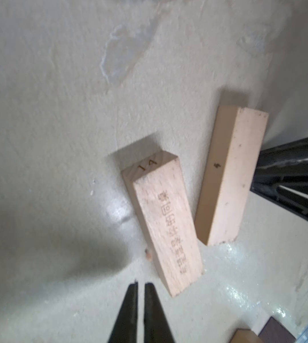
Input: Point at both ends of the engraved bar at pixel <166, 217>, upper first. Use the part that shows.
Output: <149, 153> and <186, 293>
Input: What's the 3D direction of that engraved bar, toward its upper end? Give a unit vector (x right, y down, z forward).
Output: (-0.25, -0.87, -0.42)
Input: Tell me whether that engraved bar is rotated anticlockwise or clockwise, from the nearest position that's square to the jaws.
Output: Anticlockwise.
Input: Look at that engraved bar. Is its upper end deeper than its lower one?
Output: No.
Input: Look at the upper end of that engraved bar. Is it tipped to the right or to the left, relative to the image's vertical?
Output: Left.
